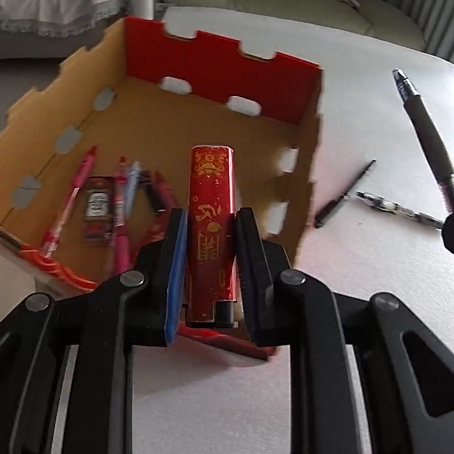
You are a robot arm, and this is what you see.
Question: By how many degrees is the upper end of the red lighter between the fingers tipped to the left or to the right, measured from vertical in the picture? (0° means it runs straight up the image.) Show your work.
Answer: Ends: upper (210, 146); lower (212, 327)
Result: To the left by 1°

